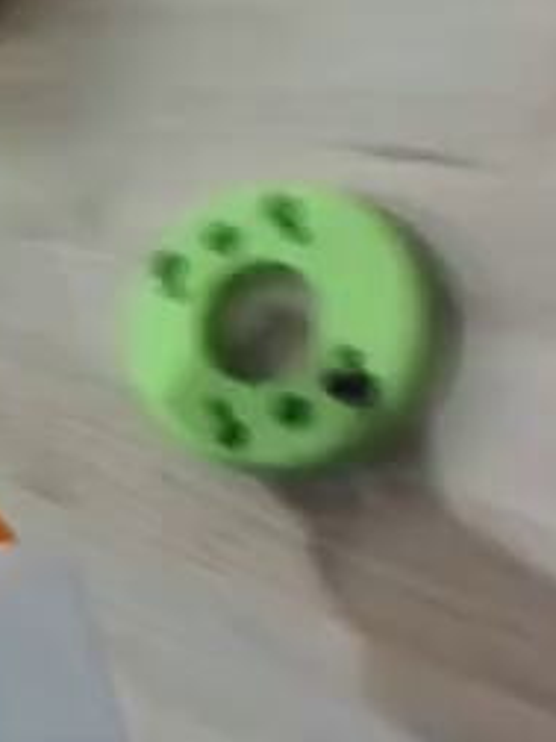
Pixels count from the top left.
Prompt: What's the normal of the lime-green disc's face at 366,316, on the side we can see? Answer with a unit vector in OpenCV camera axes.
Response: x=-0.37, y=-0.16, z=-0.92

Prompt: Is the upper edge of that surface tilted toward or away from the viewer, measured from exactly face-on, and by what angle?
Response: Away by 12°.

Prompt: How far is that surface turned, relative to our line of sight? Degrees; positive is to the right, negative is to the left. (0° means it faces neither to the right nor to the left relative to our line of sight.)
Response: -19

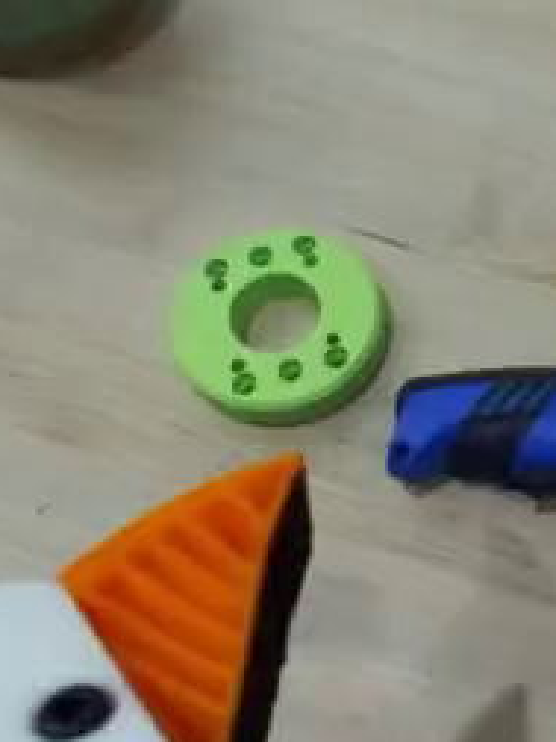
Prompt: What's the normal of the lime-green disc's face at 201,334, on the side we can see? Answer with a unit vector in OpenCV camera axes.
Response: x=-0.22, y=-0.43, z=-0.88

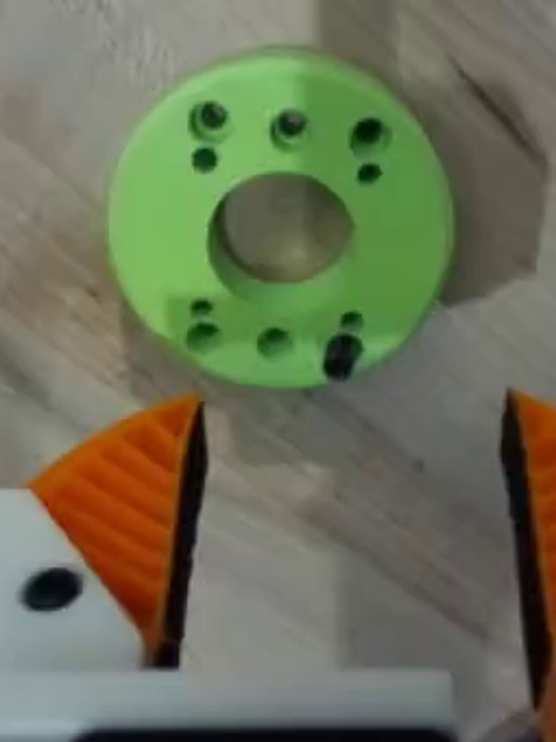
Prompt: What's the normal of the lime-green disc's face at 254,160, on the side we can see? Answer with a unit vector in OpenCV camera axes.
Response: x=-0.03, y=0.50, z=-0.87

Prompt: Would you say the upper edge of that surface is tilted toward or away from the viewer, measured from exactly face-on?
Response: Toward.

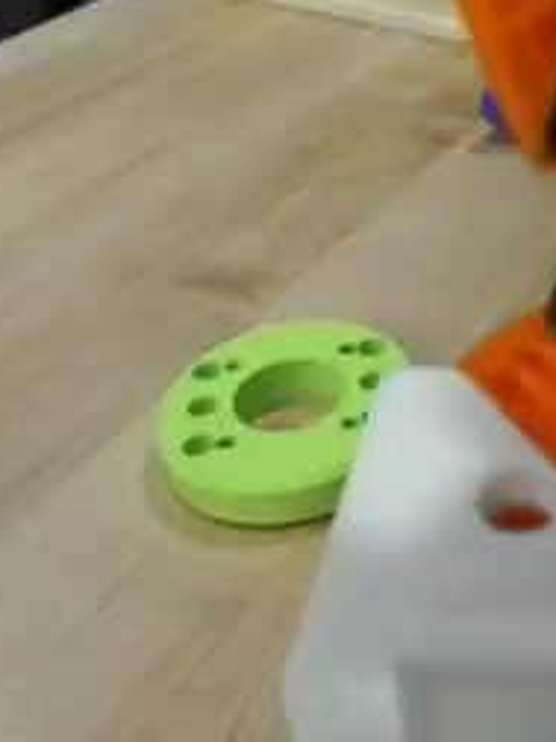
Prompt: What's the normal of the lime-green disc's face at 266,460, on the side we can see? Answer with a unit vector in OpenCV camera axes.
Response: x=-0.17, y=-0.75, z=-0.64

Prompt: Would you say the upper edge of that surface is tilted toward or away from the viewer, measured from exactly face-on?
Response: Away.

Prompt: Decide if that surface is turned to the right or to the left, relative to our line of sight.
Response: Left.

